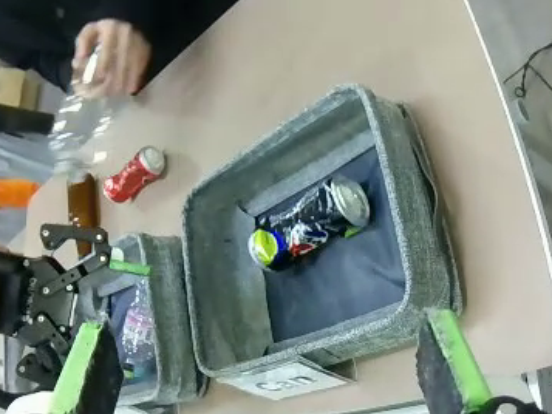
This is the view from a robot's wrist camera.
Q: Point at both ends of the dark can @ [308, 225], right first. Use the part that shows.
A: [365, 192] and [252, 257]
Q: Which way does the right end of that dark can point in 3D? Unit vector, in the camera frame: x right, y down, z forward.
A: (0.72, -0.44, -0.54)
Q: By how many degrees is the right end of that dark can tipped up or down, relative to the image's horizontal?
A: Up by 30 degrees.
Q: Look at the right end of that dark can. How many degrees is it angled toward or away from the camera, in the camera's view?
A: Toward by 31 degrees.
